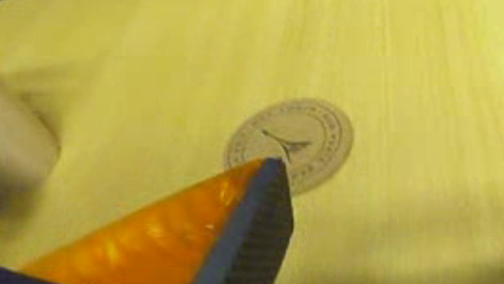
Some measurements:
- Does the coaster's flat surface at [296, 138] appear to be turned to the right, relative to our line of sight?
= no
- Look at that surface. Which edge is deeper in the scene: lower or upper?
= the upper edge
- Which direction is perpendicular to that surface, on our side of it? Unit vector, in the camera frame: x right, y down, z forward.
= x=-0.44, y=-0.62, z=-0.65
